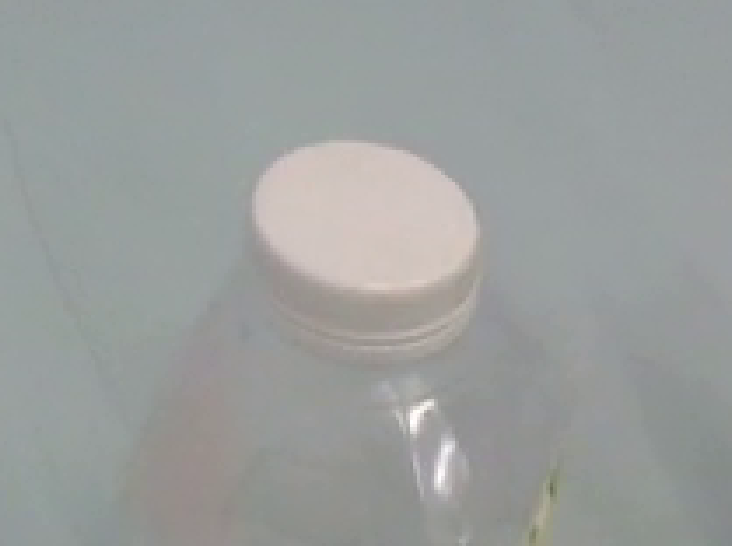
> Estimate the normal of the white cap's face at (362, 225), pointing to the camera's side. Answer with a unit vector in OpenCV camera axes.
(0.08, -0.66, -0.75)
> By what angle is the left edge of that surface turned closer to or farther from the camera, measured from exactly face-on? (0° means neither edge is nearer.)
7 degrees closer to the camera
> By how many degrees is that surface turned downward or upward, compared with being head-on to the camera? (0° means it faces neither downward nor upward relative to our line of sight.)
43 degrees upward
